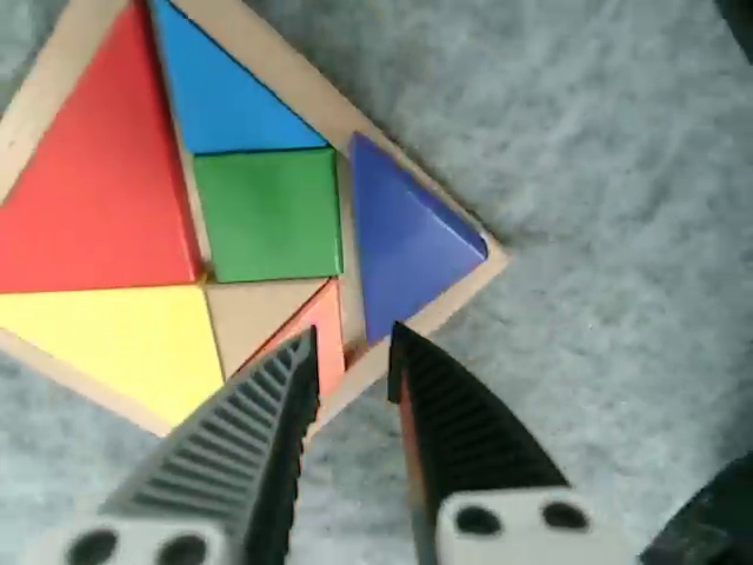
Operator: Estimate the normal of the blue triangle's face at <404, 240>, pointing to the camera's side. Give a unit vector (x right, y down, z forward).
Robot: (-0.02, 0.52, -0.85)
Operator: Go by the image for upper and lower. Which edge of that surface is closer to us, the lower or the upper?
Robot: Upper.
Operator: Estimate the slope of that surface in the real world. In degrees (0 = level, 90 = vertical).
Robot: 3°.
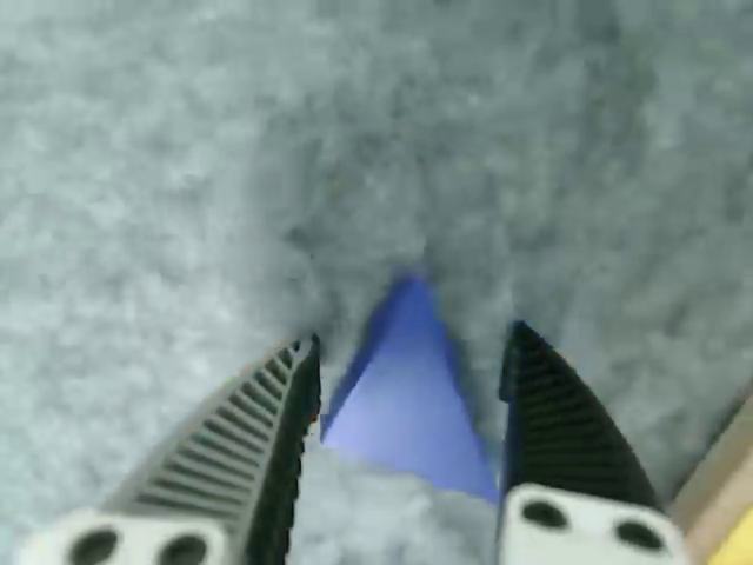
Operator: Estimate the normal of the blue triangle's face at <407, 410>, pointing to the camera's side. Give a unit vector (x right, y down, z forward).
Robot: (0.07, 0.43, -0.90)
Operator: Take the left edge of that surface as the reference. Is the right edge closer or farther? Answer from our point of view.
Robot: Farther.
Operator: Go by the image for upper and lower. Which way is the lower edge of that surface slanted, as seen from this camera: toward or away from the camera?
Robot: Away.
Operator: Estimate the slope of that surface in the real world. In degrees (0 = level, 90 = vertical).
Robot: 3°.
